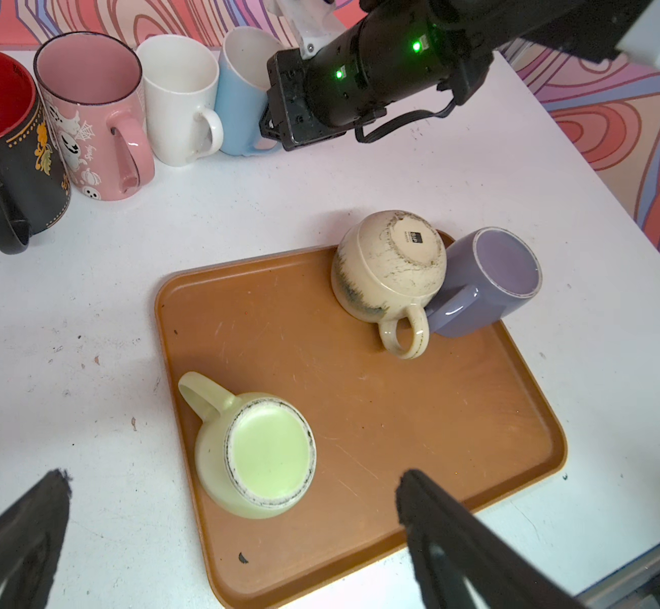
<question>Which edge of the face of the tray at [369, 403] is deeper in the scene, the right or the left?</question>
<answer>right</answer>
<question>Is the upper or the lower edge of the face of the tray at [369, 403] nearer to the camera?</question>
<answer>lower</answer>
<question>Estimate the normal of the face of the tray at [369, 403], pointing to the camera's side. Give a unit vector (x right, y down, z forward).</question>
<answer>(0.41, -0.39, -0.82)</answer>
